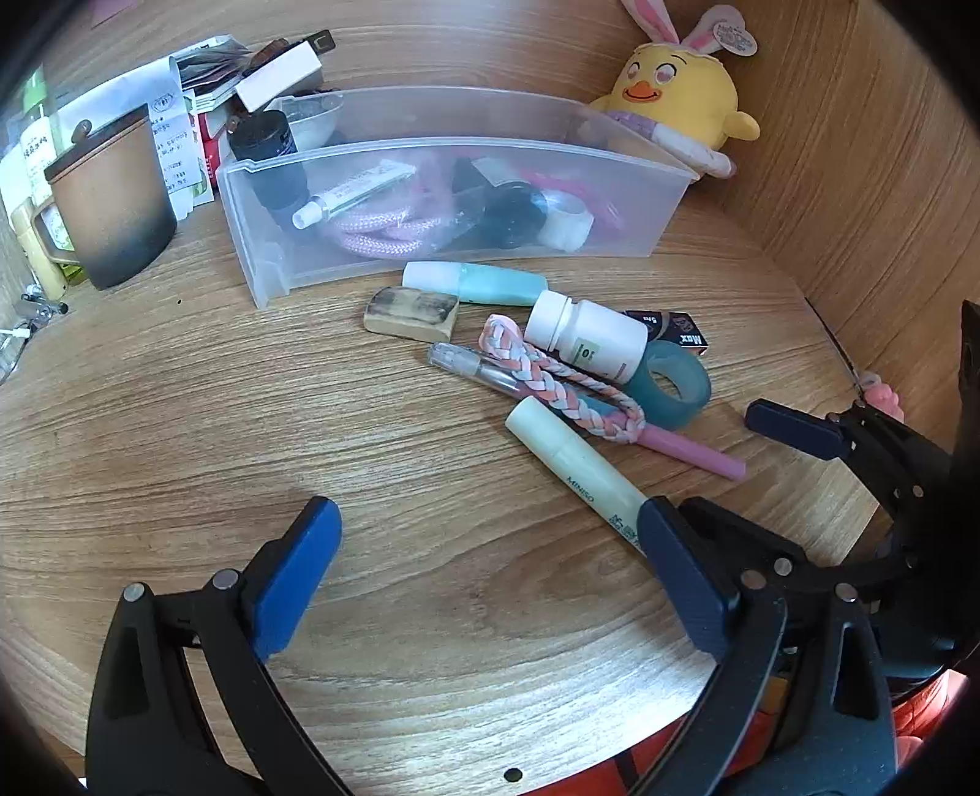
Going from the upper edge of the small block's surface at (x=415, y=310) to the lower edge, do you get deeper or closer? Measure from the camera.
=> Closer
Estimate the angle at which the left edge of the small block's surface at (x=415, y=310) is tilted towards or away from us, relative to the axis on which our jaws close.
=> 7° towards us
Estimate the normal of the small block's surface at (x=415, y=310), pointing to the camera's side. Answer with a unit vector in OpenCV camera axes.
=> [0.13, -0.53, -0.84]
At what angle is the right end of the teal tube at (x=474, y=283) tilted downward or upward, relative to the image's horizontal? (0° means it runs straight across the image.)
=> 9° downward
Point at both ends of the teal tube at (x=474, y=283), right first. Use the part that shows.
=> (x=546, y=296) and (x=402, y=272)
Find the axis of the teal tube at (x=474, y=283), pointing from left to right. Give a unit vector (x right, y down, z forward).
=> [0.98, 0.13, 0.15]
